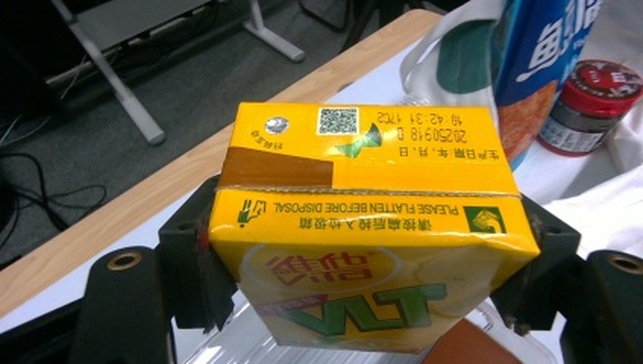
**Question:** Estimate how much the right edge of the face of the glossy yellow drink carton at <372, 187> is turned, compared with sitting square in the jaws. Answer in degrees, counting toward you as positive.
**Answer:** 2

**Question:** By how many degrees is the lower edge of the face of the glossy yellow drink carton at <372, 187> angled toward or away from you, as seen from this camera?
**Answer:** 32 degrees toward

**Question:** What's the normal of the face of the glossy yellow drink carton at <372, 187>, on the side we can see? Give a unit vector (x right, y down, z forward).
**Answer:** (-0.03, -0.54, -0.84)

